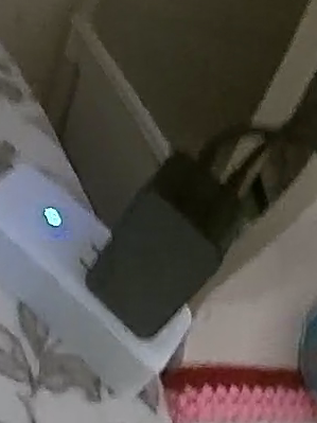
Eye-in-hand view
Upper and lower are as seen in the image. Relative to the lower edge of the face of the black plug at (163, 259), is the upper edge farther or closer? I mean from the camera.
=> Closer
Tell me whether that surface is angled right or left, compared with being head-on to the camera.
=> Left
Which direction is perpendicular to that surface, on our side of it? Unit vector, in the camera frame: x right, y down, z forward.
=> [-0.38, 0.48, -0.79]
